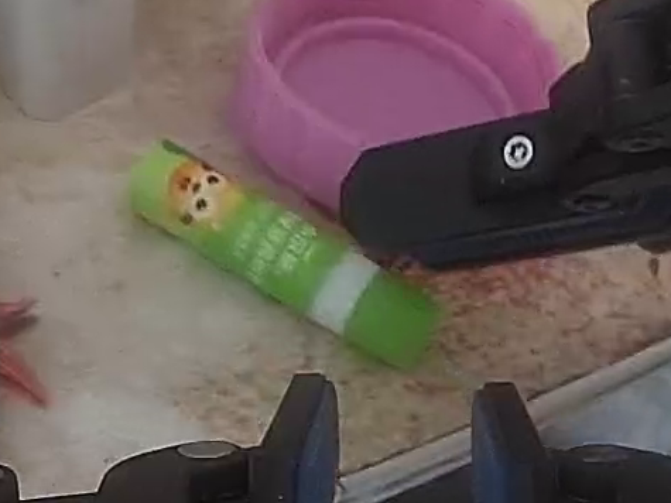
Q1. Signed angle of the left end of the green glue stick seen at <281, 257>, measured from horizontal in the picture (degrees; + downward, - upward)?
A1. -32

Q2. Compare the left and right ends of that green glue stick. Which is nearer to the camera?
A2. the right end

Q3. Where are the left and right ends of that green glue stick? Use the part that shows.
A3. <135, 163> and <429, 348>

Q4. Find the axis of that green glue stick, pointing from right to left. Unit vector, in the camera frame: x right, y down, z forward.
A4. (-0.84, -0.52, 0.16)

